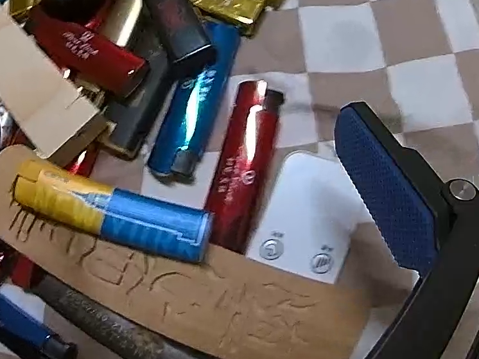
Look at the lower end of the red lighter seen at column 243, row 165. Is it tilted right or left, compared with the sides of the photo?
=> Left.
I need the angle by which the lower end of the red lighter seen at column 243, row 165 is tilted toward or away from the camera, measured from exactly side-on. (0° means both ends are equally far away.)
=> Toward by 12 degrees.
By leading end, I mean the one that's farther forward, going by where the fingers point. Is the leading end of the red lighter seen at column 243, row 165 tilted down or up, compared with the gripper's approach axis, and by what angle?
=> Up by 41 degrees.
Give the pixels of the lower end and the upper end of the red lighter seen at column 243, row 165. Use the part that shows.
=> column 221, row 248 and column 261, row 80
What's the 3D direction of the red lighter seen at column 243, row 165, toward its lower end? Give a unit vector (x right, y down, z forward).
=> x=-0.21, y=0.96, z=-0.16
